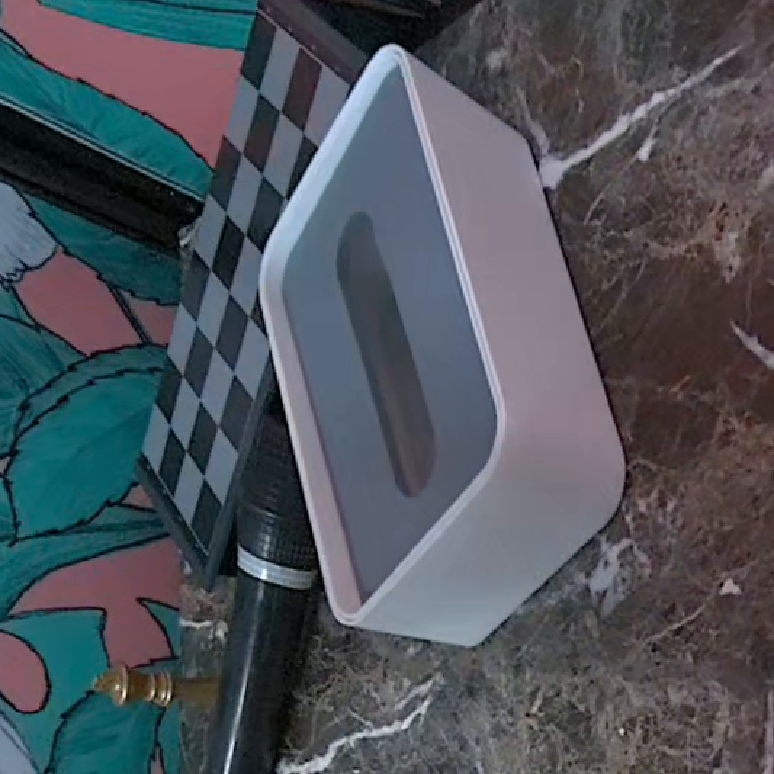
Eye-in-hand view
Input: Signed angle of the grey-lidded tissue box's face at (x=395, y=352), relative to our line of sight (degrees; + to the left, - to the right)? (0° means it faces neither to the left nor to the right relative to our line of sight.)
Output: 60
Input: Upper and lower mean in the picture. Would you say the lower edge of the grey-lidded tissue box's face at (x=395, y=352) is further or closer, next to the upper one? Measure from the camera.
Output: closer
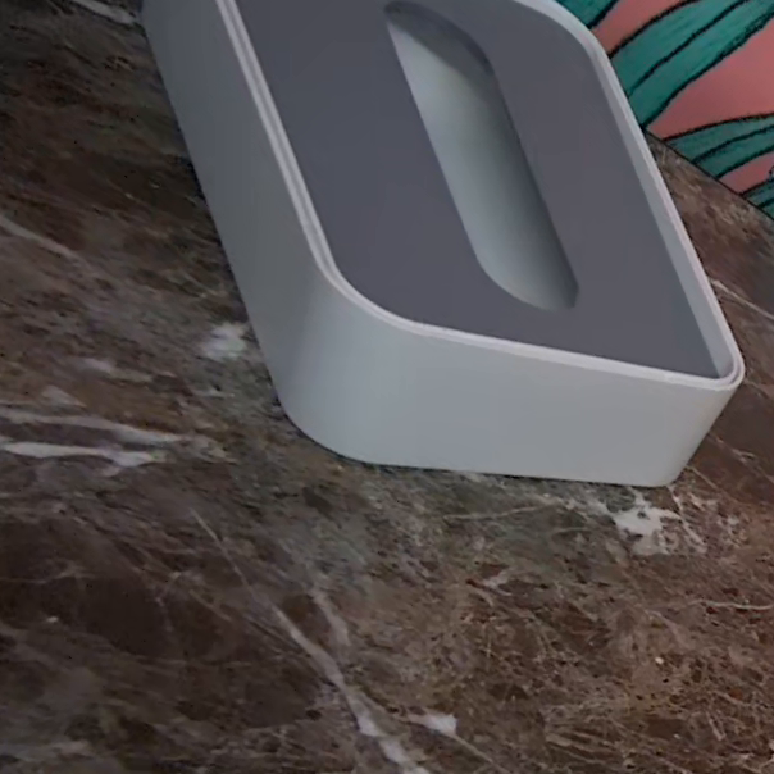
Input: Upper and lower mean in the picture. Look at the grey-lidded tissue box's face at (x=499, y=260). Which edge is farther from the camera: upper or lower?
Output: the upper edge
